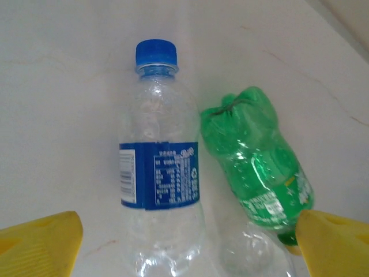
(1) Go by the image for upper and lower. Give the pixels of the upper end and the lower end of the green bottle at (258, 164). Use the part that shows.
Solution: (224, 96) and (298, 244)
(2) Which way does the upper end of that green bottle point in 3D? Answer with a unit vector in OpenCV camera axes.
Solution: [-0.48, -0.86, -0.16]
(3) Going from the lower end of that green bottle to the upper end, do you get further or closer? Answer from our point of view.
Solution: Closer.
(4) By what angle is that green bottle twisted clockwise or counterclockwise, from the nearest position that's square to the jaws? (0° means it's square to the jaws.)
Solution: 28 degrees counterclockwise.
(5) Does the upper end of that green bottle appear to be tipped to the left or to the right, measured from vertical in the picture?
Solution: To the left.
